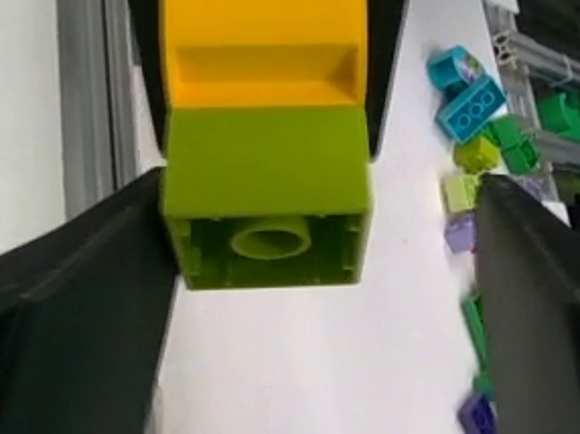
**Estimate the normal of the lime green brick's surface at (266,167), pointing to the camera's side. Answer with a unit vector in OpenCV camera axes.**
[0.00, -0.38, -0.92]

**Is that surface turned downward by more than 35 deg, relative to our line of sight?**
no

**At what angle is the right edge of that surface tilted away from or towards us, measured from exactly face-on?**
2 deg towards us

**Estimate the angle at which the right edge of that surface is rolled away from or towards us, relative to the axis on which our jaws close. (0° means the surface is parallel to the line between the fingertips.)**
4 deg away from us

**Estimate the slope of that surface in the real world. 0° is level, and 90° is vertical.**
45 deg

